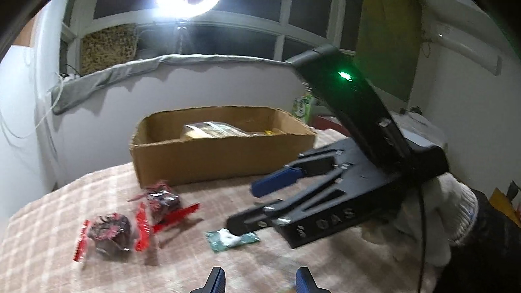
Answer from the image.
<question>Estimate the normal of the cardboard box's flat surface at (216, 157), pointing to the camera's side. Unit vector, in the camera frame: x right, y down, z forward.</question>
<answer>x=0.33, y=0.48, z=-0.81</answer>
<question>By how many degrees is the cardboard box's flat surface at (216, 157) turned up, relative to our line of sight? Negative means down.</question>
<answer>-32</answer>
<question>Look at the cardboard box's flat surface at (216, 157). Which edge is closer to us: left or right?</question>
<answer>left</answer>
